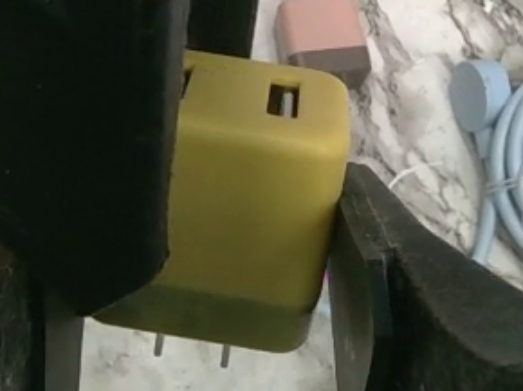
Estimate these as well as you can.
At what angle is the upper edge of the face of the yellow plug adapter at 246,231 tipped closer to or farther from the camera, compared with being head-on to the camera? 34 deg closer to the camera
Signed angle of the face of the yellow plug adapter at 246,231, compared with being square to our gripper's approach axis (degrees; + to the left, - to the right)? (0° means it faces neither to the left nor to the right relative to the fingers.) 4
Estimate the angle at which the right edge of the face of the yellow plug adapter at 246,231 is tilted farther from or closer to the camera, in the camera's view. 3 deg closer to the camera
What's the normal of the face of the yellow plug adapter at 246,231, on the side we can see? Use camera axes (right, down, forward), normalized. (-0.03, 0.51, -0.86)
